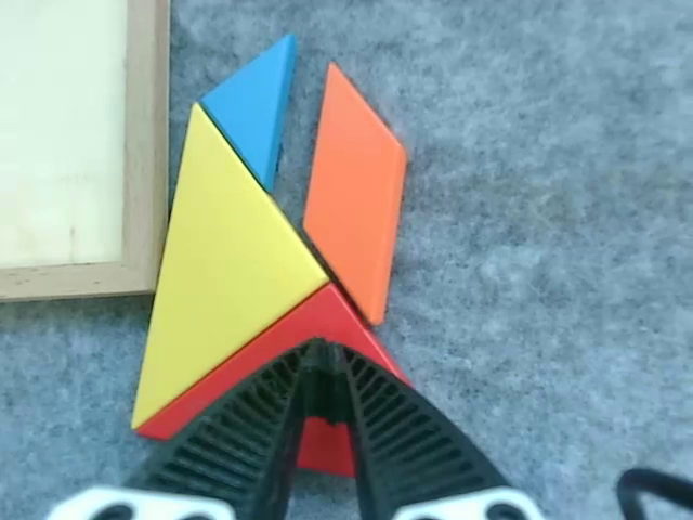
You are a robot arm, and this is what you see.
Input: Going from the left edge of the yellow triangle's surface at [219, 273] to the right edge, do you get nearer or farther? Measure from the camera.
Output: Nearer
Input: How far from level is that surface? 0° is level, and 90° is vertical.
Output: 5 degrees
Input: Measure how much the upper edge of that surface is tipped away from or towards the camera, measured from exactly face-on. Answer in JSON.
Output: {"direction": "away", "degrees": 8}
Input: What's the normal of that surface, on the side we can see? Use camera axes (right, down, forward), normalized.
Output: (-0.25, -0.15, -0.96)
